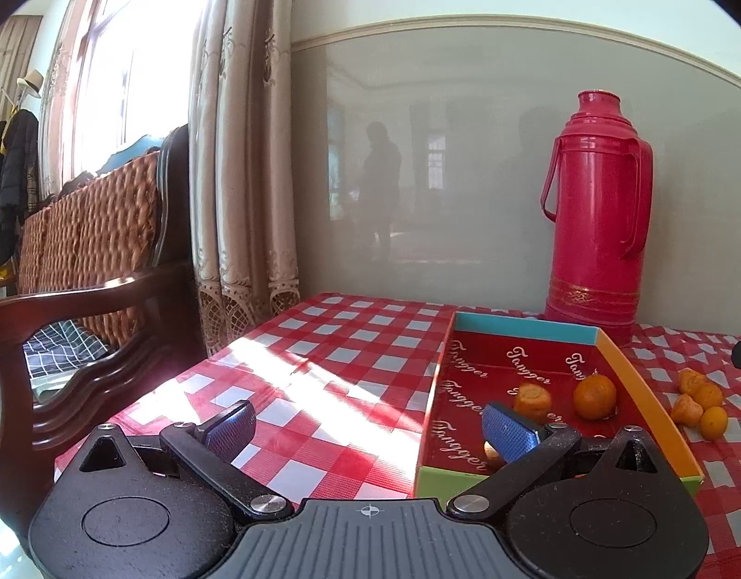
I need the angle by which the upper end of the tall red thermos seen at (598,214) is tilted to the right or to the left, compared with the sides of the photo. To the right by 3 deg.
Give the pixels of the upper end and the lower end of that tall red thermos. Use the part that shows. (594,89) and (582,338)
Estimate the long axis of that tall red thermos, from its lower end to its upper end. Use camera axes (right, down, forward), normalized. x=-0.01, y=-0.97, z=-0.25
